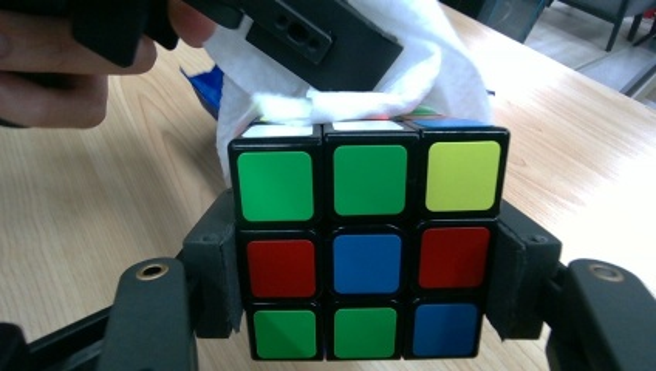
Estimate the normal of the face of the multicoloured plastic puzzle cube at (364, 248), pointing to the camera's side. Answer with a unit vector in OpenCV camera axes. [0.03, 0.27, -0.96]
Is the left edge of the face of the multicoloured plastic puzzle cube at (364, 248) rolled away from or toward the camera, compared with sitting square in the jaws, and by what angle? Toward the camera by 1 degree.
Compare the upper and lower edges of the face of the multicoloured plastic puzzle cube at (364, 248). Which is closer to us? The upper edge.
